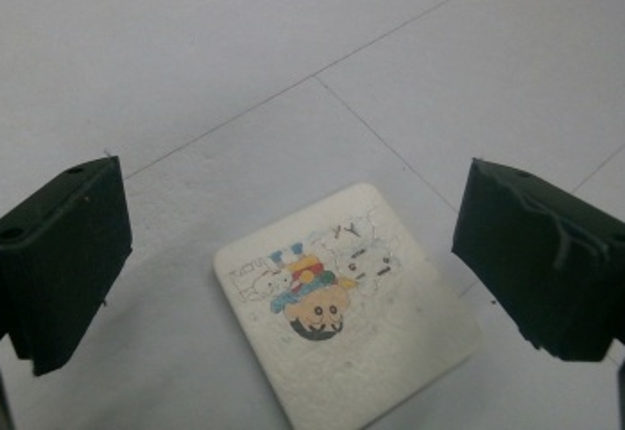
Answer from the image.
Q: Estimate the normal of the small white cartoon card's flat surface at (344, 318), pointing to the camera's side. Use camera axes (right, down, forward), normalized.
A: (0.15, -0.43, -0.89)
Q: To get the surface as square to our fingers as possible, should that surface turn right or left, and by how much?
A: turn it 4° left
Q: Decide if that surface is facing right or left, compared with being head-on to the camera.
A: right
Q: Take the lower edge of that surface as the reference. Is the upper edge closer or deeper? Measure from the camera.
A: deeper
